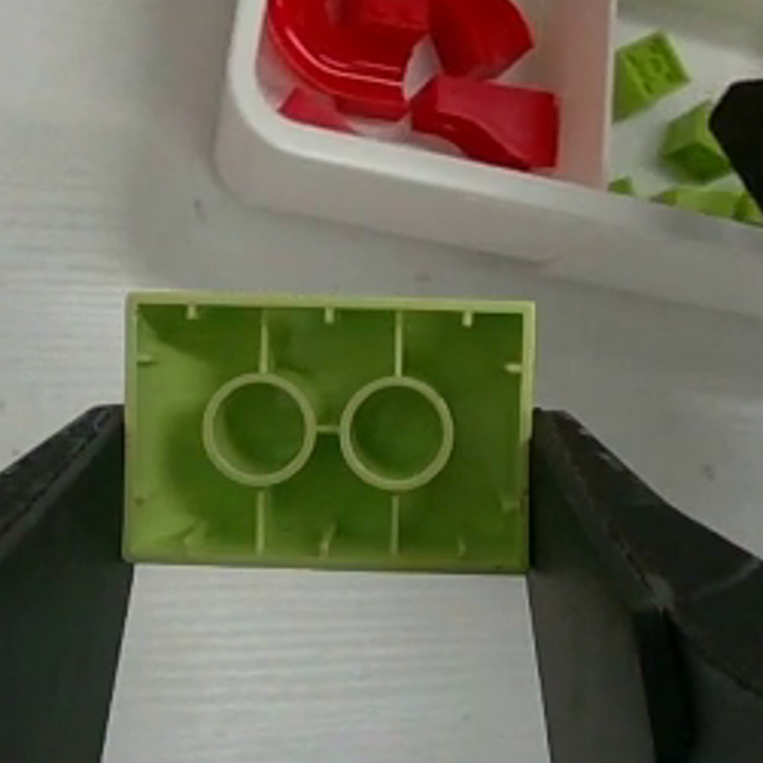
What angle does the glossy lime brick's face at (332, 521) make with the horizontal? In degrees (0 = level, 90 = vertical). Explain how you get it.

Normal (right, down, forward): (0.02, 0.06, -1.00)
Up: (0.34, -0.13, -0.93)
Result: 22°

